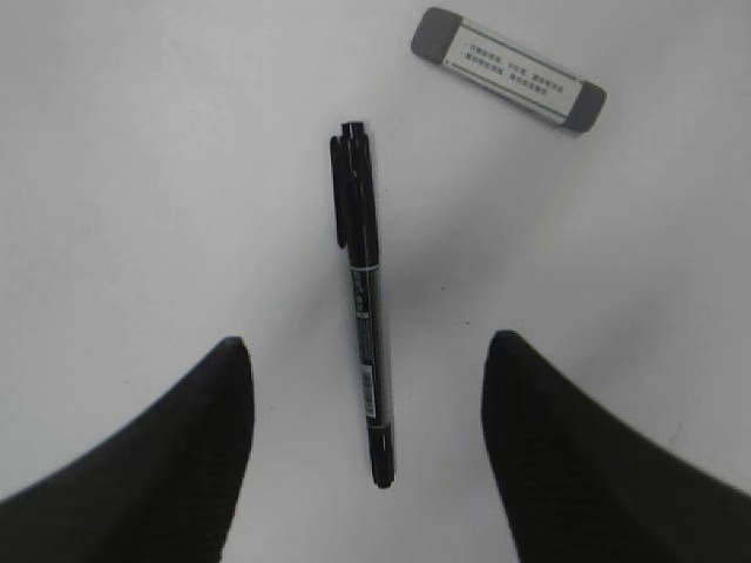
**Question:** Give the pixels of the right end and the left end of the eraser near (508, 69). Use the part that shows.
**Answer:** (597, 116) and (421, 22)

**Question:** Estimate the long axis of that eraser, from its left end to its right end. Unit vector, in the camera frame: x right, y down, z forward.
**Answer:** [0.90, 0.42, 0.15]

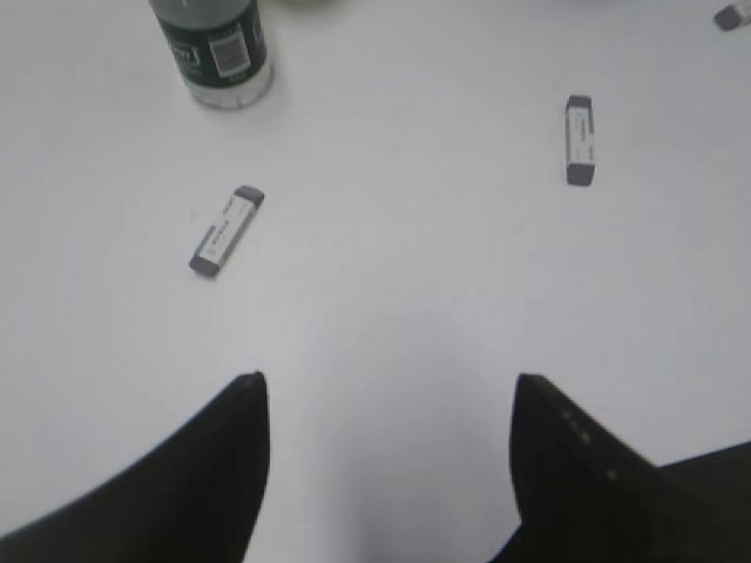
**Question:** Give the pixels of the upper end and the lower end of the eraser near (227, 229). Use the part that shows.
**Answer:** (254, 187) and (199, 273)

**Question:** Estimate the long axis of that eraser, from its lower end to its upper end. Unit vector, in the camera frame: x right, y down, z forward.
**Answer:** [0.41, -0.84, 0.35]

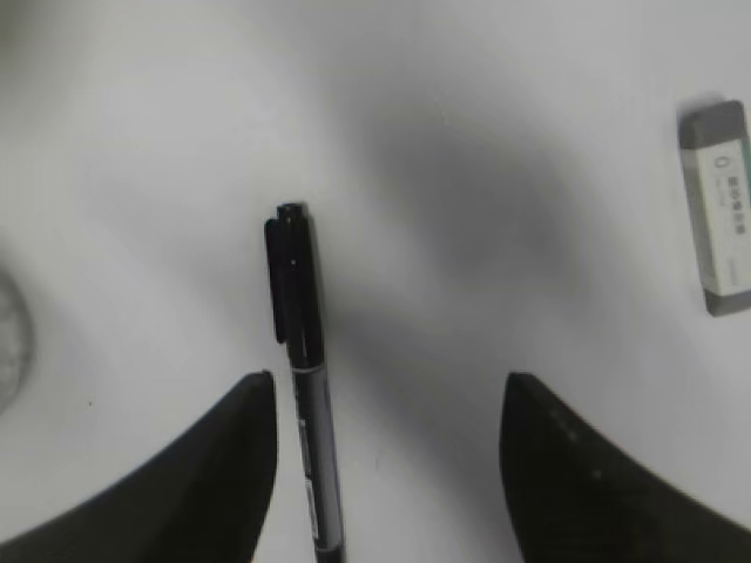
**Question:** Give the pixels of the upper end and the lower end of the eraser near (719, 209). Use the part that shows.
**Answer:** (709, 104) and (728, 314)

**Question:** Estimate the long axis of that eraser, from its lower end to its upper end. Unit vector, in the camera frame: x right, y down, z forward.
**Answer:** [-0.22, -0.94, -0.25]

